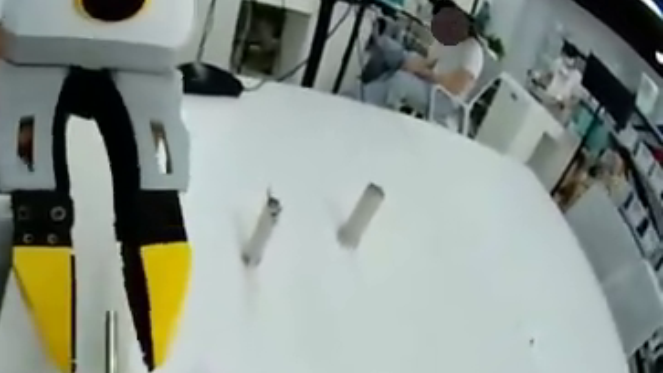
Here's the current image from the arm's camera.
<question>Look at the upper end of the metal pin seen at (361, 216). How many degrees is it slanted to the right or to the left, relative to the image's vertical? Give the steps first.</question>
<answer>Ends: upper (378, 187); lower (344, 245)
Result: 30 degrees right</answer>
